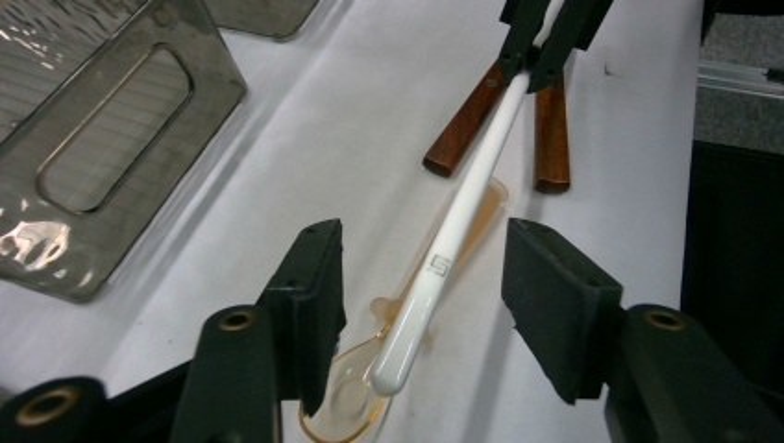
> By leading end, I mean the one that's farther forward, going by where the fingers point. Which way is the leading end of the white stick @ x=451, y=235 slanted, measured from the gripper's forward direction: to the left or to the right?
to the right
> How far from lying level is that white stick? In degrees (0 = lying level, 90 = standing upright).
7°
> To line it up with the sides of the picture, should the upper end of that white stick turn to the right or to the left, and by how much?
turn it to the left by 24°
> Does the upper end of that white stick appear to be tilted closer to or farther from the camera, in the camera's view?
farther from the camera
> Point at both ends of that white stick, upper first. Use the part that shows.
x=523, y=72 and x=380, y=394
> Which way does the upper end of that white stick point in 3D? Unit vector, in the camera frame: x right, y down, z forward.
[0.42, -0.76, 0.49]
